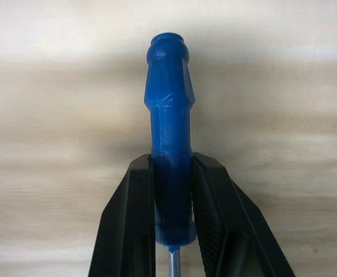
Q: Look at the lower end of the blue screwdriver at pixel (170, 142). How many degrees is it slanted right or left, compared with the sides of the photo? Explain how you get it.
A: Ends: lower (174, 253); upper (166, 32)
Result: Right by 2 degrees
